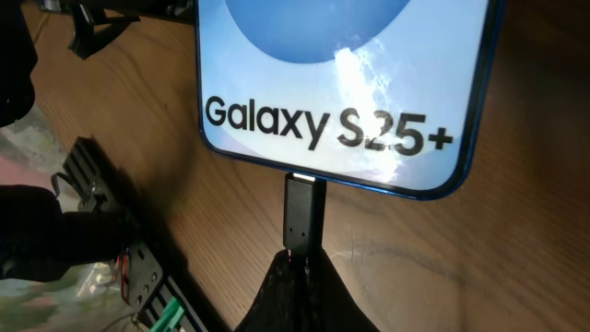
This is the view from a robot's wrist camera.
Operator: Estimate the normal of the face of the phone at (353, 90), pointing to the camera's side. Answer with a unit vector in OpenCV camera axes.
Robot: x=-0.42, y=0.16, z=-0.89
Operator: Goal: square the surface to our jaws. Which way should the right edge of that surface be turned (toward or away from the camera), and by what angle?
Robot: turn it away from the camera by 25 degrees
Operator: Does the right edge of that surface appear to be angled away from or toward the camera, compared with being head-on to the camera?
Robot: toward the camera
